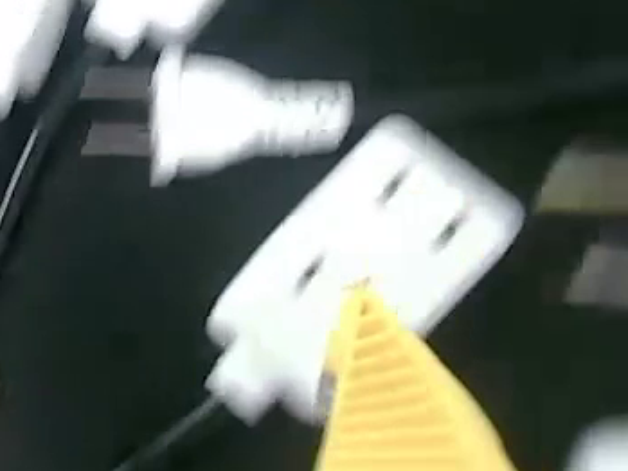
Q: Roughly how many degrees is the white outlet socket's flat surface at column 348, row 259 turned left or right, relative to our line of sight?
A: Right by 10 deg
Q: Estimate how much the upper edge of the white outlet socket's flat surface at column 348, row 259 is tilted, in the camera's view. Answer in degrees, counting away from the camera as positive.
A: 8
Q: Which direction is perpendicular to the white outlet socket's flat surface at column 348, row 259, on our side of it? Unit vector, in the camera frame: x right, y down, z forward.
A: x=0.14, y=-0.16, z=-0.98
